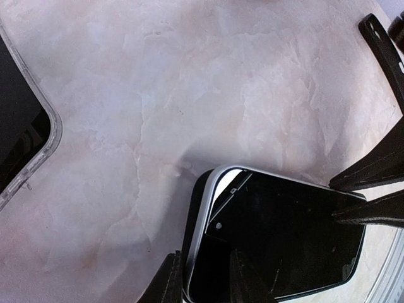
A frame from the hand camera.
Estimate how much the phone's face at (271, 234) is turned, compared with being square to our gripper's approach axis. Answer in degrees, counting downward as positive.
-29
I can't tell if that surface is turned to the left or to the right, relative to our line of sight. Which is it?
to the right
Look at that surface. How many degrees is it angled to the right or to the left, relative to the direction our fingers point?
20° to the right
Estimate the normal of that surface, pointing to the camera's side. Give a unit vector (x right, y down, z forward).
x=0.30, y=-0.05, z=-0.95
